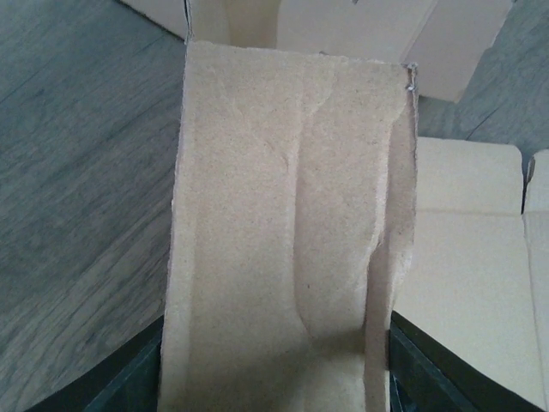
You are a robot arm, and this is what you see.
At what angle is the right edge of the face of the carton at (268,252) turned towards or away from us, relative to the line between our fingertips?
Away from us by 8 deg.
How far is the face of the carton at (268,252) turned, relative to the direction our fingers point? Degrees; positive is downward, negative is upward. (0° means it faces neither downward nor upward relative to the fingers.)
-29
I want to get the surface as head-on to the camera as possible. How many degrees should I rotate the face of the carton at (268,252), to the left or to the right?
Turn it to the left by 6 deg.
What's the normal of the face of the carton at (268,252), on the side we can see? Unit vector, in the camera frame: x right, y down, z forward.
x=0.12, y=-0.09, z=-0.99
